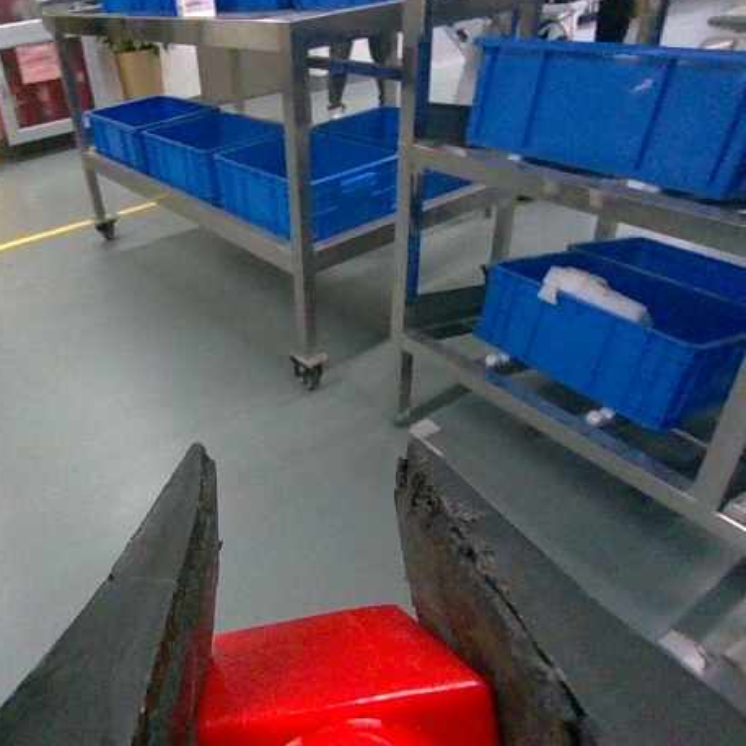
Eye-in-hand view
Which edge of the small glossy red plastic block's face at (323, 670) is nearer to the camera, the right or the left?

The right edge.

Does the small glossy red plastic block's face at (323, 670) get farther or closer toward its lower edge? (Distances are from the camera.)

Closer.

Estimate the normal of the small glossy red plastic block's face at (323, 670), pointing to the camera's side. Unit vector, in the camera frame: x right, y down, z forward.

x=-0.15, y=-0.97, z=-0.18

